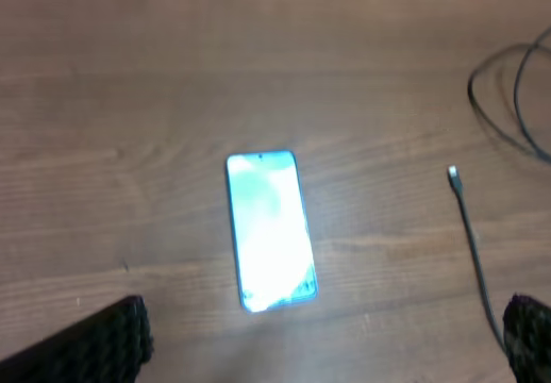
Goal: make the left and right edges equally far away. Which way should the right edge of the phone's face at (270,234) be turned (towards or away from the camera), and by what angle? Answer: Turn it towards the camera by 5 degrees.
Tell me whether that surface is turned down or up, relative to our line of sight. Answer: Up.
